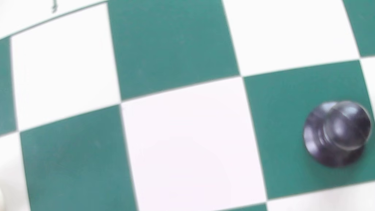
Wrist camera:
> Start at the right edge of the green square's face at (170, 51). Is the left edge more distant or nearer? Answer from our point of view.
more distant
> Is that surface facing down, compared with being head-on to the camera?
no
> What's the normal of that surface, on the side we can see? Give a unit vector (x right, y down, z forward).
[-0.17, -0.17, -0.97]
